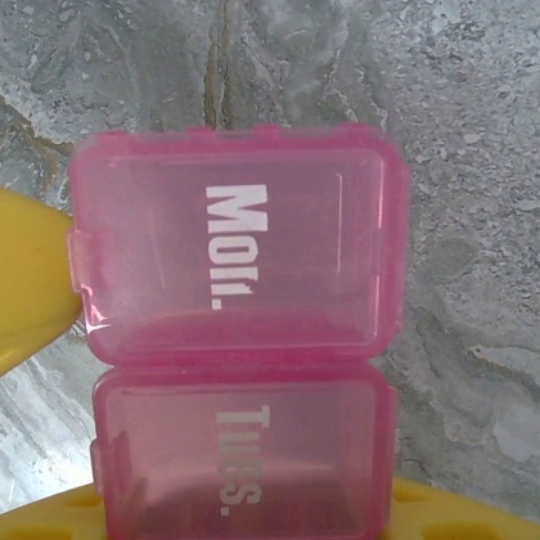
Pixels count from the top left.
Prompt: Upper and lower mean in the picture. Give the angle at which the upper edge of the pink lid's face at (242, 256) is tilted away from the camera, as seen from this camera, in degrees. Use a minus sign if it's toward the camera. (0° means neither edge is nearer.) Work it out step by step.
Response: Normal (right, down, forward): [0.04, 0.13, -0.99]
Result: -6

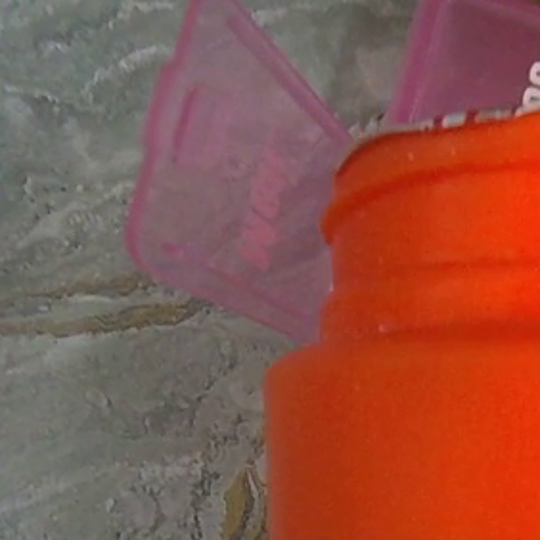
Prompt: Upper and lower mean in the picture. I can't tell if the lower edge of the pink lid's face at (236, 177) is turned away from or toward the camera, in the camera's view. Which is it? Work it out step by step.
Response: Normal (right, down, forward): [-0.22, -0.21, -0.95]
Result: Toward

